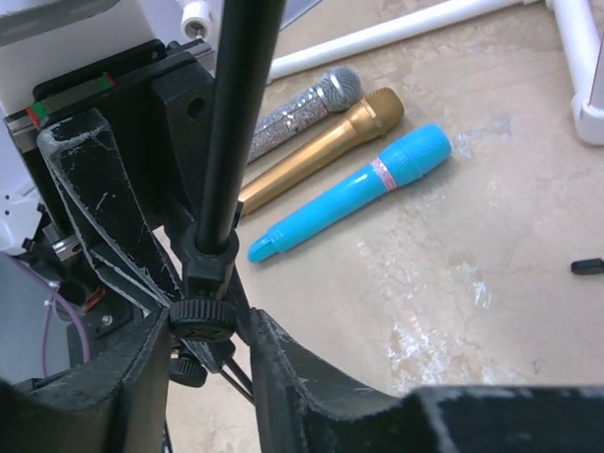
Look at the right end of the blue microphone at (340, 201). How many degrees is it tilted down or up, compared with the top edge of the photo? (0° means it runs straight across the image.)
32 degrees up
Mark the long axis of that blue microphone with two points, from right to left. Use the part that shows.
(445, 135) and (248, 257)
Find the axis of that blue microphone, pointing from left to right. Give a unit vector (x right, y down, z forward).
(0.84, -0.52, -0.16)
